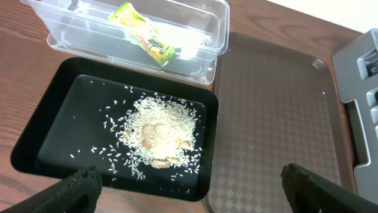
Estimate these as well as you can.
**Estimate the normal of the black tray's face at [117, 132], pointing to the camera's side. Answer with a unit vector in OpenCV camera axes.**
(0.21, -0.39, -0.90)

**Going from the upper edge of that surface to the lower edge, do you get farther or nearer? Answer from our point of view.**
Nearer.

